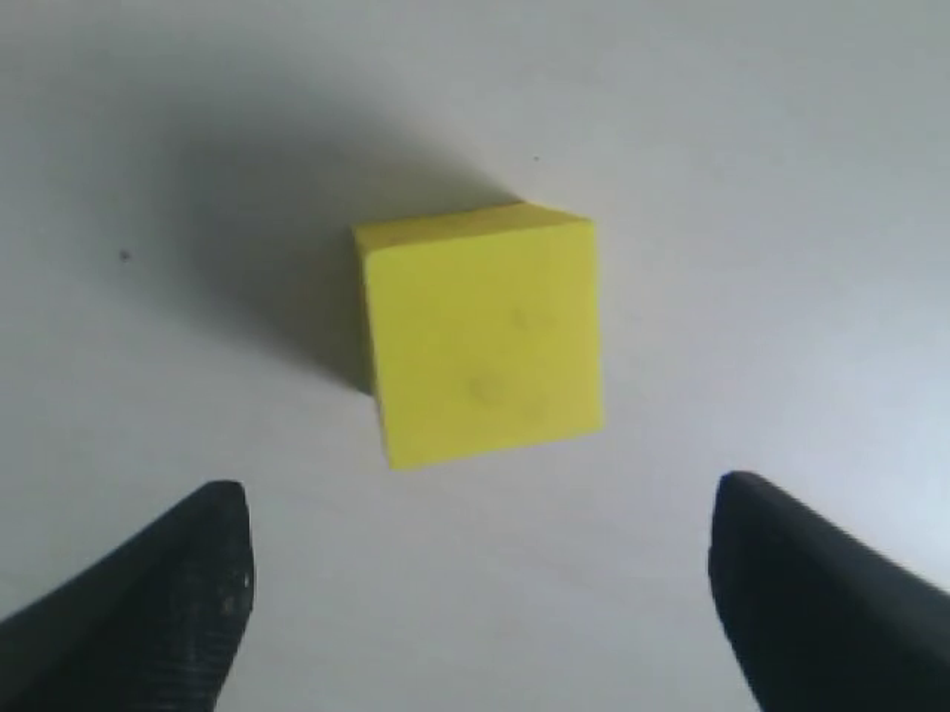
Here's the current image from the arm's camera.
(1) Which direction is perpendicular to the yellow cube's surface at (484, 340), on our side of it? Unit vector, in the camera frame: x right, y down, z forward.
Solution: x=0.22, y=0.27, z=-0.94
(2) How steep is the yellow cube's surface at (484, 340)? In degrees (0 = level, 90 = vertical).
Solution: 0°.
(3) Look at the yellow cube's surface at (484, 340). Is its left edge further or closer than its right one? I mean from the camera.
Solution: Closer.
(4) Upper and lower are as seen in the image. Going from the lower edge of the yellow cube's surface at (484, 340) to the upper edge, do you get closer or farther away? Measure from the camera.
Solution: Closer.
